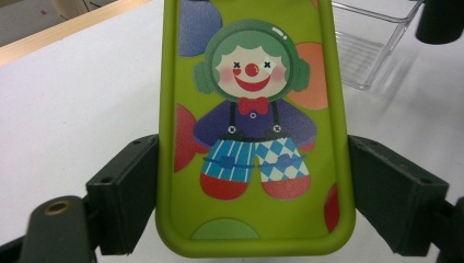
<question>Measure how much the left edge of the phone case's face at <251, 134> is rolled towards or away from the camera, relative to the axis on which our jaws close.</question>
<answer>1° towards.</answer>
